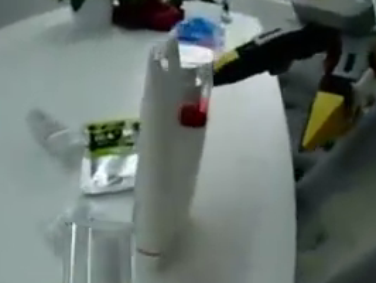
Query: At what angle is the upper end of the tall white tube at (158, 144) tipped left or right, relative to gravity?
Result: 0 degrees
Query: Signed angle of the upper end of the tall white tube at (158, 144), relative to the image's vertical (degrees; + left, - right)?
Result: -4
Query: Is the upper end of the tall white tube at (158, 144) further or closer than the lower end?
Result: Closer
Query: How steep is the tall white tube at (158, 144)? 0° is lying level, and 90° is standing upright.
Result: 90 degrees
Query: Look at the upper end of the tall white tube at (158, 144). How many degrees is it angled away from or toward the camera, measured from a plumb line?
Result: 0 degrees
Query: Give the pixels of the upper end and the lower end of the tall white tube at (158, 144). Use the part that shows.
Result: (163, 33) and (147, 256)
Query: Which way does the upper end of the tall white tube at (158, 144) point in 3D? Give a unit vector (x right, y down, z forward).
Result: x=0.13, y=-0.83, z=-0.54
